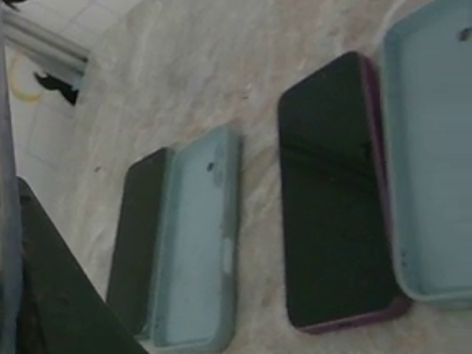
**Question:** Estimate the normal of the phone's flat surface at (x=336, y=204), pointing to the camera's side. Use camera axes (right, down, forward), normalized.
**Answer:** x=-0.78, y=-0.33, z=-0.53

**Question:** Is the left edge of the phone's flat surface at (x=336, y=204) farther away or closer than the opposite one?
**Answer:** Farther away.

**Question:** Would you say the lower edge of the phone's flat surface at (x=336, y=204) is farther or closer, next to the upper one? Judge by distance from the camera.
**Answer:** Closer.

